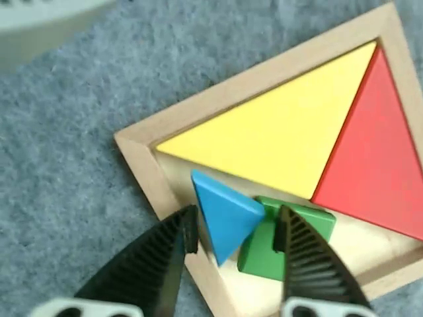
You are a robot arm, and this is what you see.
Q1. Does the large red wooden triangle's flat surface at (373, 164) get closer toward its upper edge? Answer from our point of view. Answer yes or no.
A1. yes

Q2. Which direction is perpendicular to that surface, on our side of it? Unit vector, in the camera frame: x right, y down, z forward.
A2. (0.04, 0.18, -0.98)

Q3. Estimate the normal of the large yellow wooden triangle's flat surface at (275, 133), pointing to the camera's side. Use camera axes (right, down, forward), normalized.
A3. (0.02, 0.17, -0.98)

